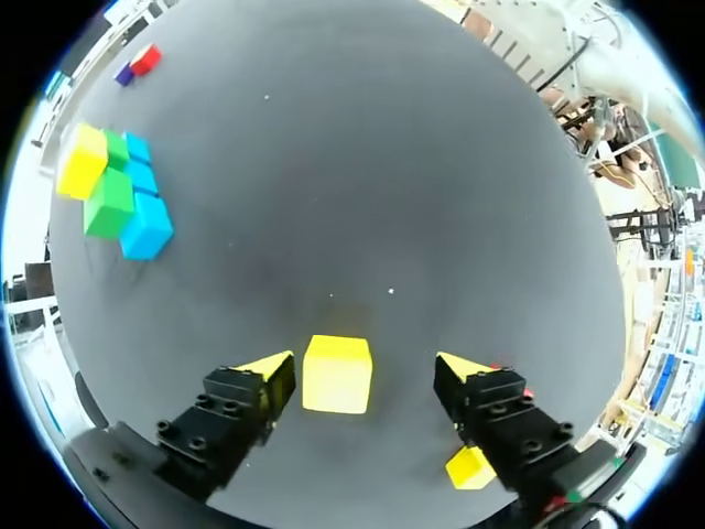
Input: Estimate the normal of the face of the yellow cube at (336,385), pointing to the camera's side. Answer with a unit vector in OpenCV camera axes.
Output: [0.04, 0.00, -1.00]
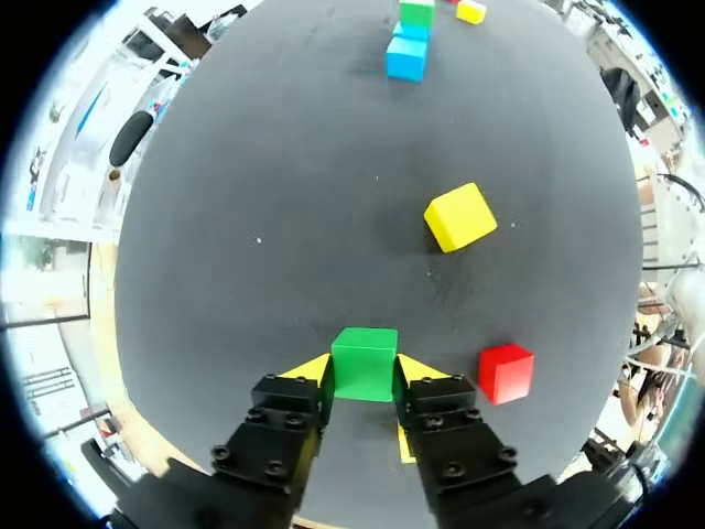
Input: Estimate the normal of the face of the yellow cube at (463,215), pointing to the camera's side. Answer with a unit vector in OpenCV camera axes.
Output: [-0.14, -0.01, -0.99]
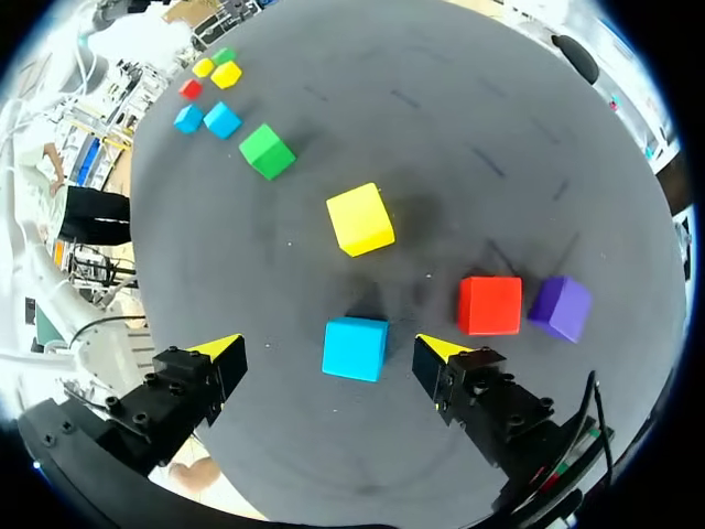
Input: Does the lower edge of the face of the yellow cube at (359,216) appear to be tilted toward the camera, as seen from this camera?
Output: Yes.
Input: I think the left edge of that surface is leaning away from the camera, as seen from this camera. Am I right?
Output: Yes.
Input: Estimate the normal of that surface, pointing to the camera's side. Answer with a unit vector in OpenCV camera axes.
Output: [-0.23, -0.12, -0.97]
